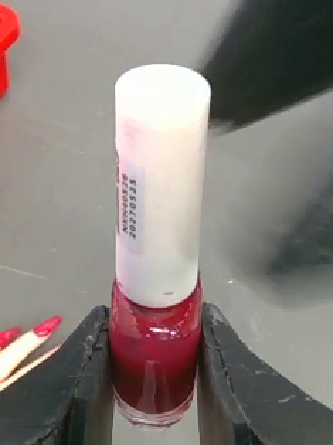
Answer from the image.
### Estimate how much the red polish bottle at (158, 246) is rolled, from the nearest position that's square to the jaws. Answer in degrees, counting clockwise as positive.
2

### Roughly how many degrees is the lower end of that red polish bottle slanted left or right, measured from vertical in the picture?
2 degrees left

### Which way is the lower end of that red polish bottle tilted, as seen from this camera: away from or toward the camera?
away

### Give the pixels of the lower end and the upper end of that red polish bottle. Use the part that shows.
(151, 427) and (165, 65)

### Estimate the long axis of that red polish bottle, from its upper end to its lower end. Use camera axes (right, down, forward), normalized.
(-0.04, 0.81, 0.59)

